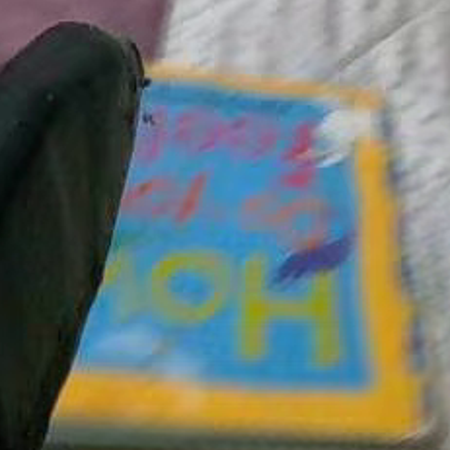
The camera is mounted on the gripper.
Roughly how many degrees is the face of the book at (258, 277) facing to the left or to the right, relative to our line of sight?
7 degrees to the right
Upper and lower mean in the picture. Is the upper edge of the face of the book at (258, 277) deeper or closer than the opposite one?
deeper
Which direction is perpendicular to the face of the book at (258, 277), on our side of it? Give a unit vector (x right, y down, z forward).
x=0.07, y=-0.66, z=-0.75
